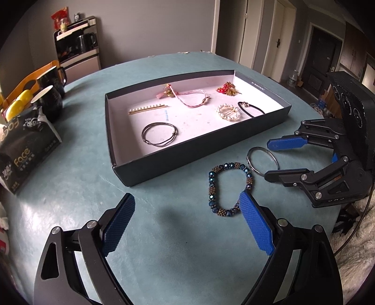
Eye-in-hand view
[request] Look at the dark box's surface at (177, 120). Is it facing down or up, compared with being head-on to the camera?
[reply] Up.
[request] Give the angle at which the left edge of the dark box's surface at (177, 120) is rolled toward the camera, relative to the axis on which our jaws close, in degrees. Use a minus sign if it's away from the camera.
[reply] 1
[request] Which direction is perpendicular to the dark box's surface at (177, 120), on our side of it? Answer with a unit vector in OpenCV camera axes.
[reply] x=0.03, y=-0.63, z=-0.77
